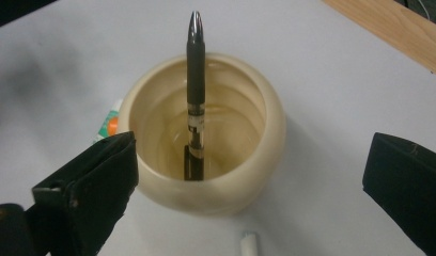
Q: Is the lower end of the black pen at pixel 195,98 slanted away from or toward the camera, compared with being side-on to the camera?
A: Away from the camera
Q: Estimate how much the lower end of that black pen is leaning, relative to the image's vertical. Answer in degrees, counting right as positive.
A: 0
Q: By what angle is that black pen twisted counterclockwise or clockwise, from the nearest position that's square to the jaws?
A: 3 degrees clockwise
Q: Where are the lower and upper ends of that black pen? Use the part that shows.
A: 195,179 and 195,11
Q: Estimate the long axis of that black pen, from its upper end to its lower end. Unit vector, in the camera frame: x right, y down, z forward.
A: [-0.05, 0.88, 0.47]
